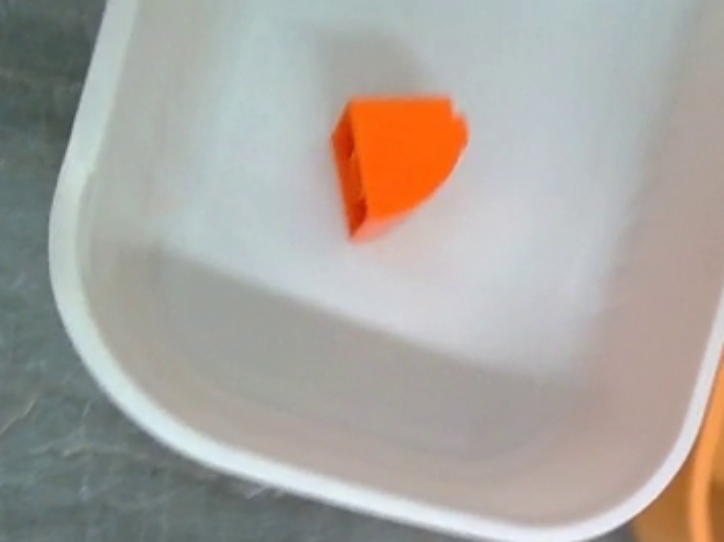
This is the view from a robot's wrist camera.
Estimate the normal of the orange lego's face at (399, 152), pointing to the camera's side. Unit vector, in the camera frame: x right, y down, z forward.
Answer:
x=0.21, y=-0.13, z=-0.97
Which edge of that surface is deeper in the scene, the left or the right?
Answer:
Right.
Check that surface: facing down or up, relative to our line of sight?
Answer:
Up.
